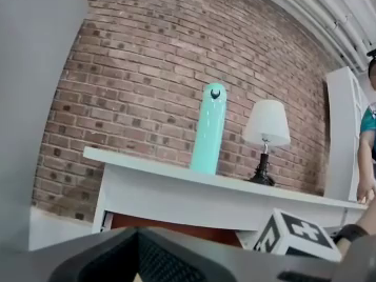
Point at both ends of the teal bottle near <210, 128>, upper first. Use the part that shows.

<215, 83> and <202, 172>

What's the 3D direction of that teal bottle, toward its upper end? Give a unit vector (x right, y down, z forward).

[0.16, -0.98, 0.10]

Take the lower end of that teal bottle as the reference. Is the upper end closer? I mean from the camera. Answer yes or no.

no

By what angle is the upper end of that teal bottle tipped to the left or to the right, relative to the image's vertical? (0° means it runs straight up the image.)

8° to the right

